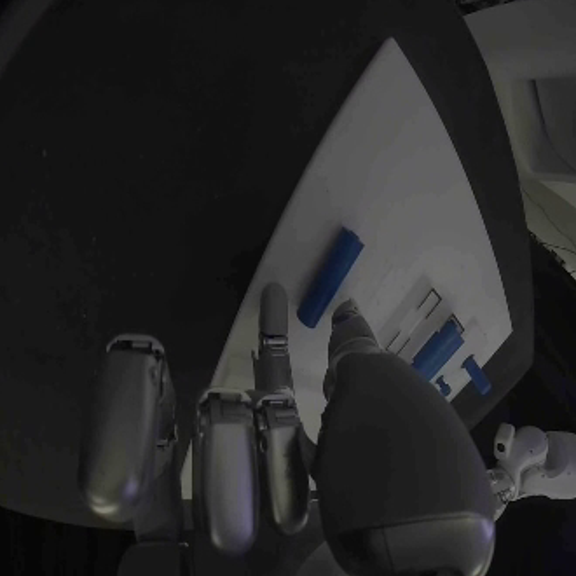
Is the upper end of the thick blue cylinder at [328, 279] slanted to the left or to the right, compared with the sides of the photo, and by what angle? 30° right
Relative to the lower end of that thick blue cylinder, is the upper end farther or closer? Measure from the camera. closer
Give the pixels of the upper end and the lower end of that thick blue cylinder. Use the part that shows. [354, 234] and [303, 323]
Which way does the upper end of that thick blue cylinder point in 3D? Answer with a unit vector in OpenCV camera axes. (0.50, -0.79, -0.36)
